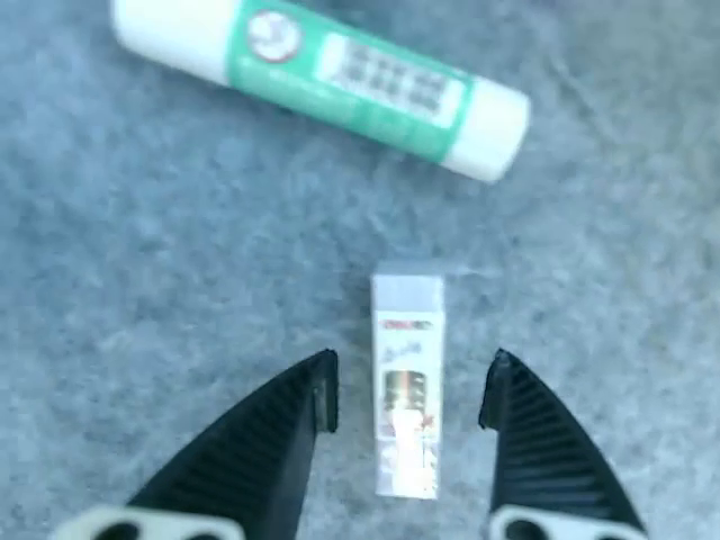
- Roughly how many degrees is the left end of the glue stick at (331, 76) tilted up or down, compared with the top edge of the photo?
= Up by 18 degrees.
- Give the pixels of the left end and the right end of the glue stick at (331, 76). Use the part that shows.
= (110, 5) and (523, 138)
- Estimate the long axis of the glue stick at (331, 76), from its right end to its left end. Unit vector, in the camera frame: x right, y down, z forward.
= x=-0.96, y=-0.28, z=-0.06
